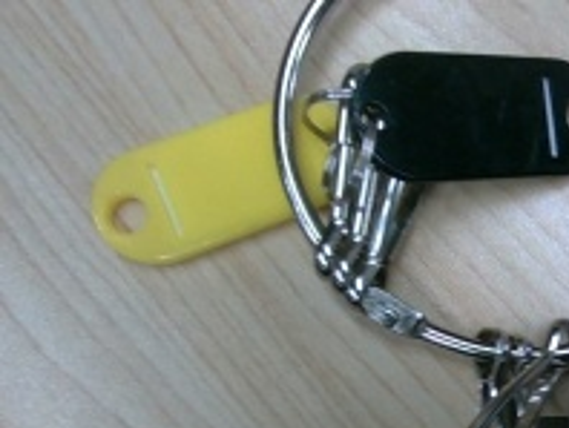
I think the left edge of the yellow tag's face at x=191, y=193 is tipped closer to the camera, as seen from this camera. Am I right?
Nope.
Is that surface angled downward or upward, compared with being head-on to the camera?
Up.
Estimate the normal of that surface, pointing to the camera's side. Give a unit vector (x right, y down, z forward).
x=-0.35, y=-0.23, z=-0.91
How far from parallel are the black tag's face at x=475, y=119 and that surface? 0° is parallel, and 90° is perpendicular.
16 degrees.
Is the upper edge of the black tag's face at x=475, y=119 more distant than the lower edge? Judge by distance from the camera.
Yep.
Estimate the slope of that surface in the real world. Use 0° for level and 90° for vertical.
14 degrees.
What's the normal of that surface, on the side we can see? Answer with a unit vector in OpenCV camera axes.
x=-0.10, y=-0.15, z=-0.98
